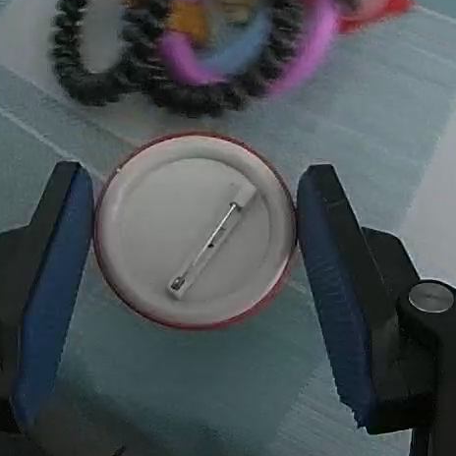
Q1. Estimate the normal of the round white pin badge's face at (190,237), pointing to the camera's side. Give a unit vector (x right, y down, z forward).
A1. (0.00, -0.22, -0.98)

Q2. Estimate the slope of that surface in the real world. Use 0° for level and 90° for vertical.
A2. 9°

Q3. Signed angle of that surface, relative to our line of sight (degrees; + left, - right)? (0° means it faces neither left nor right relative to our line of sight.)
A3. 3

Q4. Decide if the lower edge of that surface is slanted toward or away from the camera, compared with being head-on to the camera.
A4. toward the camera

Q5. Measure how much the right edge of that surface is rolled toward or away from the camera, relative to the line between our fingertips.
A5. 3° toward the camera

